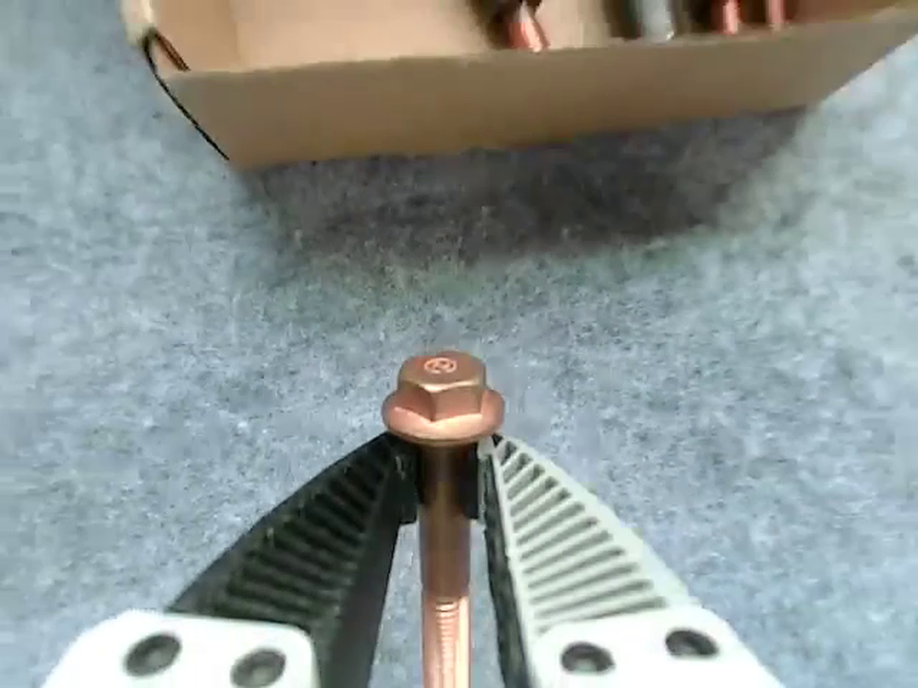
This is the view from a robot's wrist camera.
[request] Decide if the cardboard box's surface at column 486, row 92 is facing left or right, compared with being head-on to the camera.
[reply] right
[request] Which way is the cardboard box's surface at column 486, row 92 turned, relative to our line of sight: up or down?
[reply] down
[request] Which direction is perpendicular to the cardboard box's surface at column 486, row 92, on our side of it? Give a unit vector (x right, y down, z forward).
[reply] (0.11, 0.99, 0.00)
